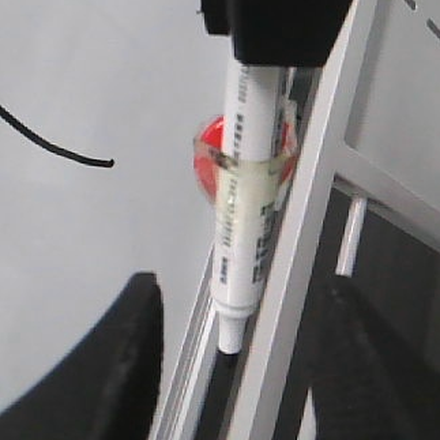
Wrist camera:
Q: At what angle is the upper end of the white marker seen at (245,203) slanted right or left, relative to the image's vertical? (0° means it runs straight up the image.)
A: Right by 6 degrees
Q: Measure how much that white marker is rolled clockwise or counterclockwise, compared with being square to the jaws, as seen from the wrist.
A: Clockwise by 2 degrees
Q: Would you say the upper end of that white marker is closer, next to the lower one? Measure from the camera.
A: Yep
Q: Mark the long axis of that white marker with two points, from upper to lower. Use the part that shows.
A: (259,60) and (230,354)
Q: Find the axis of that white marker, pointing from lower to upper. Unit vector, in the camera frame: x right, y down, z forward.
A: [0.07, -0.82, -0.57]
